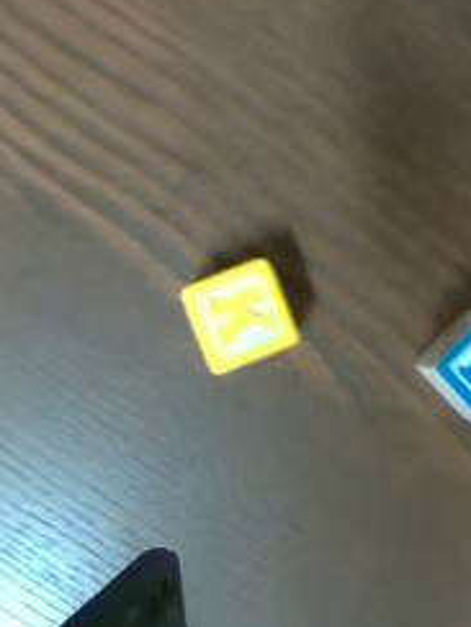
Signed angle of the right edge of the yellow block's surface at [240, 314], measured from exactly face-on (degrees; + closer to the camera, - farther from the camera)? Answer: -2
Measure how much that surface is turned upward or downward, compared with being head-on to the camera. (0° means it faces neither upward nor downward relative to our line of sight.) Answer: 0°
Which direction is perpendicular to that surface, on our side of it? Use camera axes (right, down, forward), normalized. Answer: [0.02, 0.00, -1.00]
